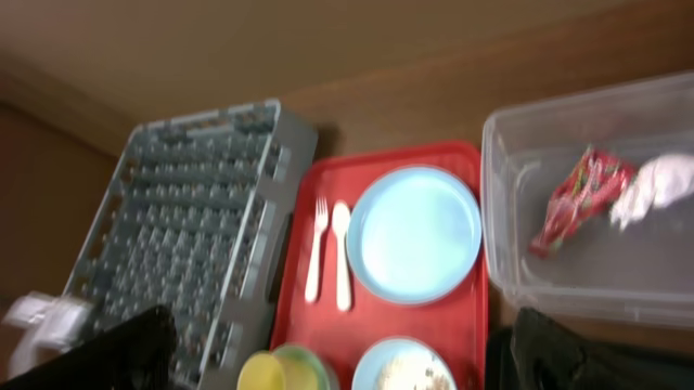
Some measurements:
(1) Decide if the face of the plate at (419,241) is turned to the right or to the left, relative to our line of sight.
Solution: left
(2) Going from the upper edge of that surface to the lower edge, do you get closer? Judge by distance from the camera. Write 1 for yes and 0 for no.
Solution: 1
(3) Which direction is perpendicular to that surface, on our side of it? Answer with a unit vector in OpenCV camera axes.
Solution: x=-0.51, y=-0.34, z=-0.79
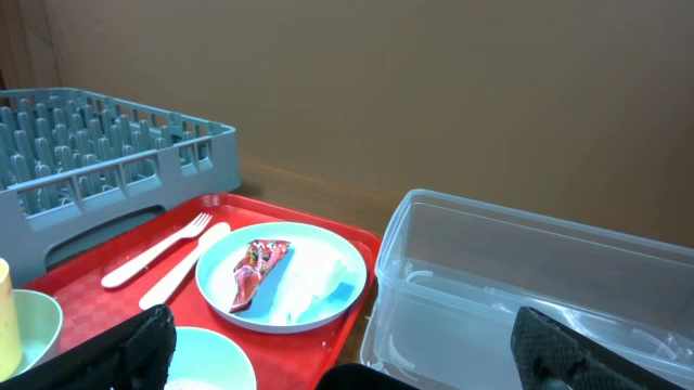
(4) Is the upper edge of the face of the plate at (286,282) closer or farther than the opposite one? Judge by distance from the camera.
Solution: farther
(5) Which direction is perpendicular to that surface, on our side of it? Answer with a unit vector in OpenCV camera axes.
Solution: x=0.10, y=-0.90, z=-0.43
